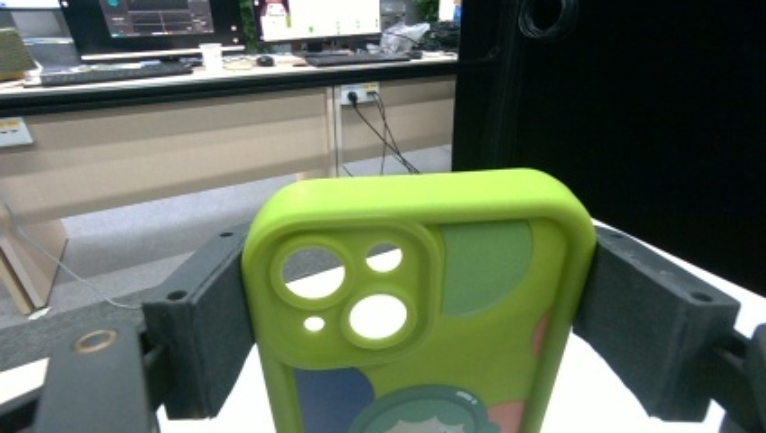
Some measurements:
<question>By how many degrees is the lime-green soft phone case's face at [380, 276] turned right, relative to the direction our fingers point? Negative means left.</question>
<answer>5</answer>
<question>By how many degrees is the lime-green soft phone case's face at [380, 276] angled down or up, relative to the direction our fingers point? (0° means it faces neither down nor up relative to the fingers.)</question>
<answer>down by 5°</answer>
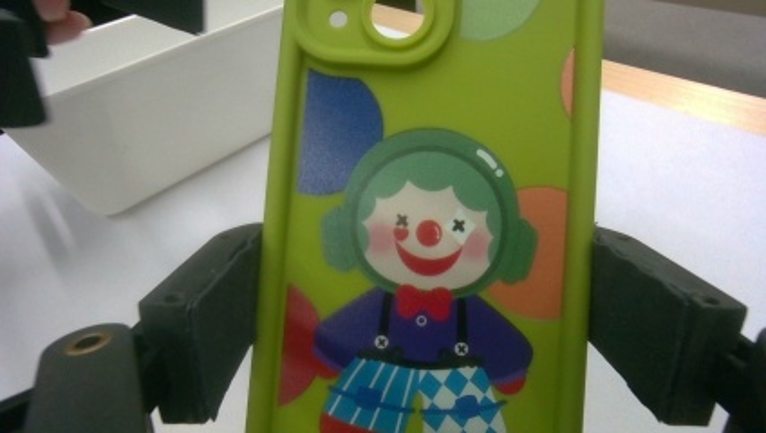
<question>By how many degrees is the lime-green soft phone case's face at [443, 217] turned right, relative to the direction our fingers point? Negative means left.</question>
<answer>-4</answer>
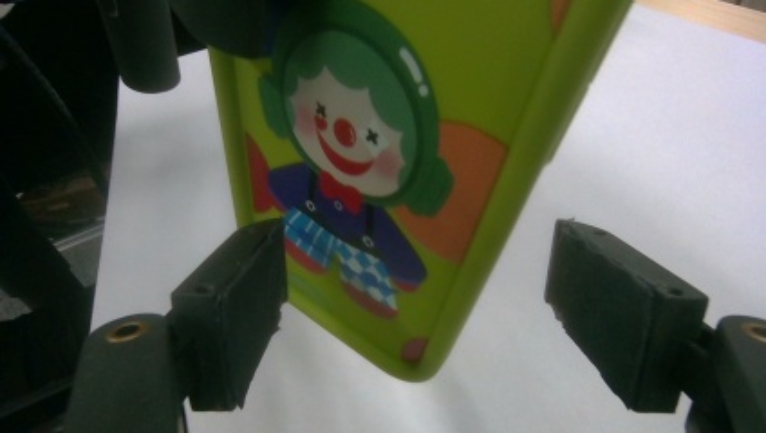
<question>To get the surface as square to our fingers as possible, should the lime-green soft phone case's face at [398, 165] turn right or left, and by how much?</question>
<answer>turn it right by 37°</answer>
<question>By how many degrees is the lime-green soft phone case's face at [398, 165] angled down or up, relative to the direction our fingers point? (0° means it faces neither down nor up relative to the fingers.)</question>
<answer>down by 18°</answer>
